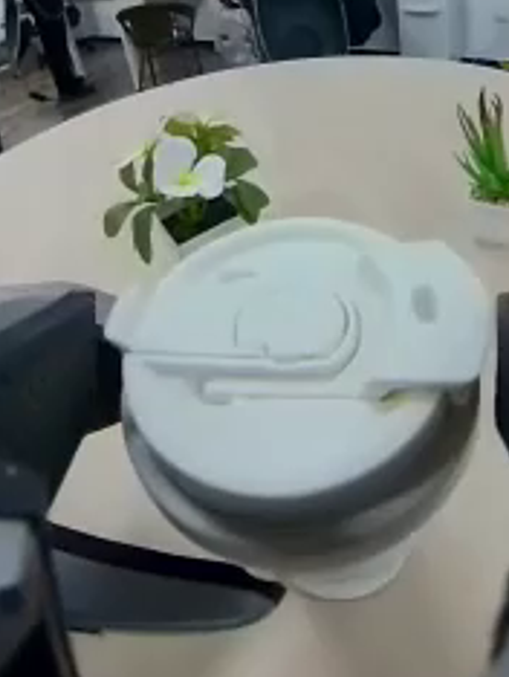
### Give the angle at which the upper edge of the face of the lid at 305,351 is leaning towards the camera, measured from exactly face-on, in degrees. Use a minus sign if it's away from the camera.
-29

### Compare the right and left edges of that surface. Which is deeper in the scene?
left

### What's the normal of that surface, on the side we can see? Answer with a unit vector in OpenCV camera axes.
(-0.22, -0.51, -0.83)

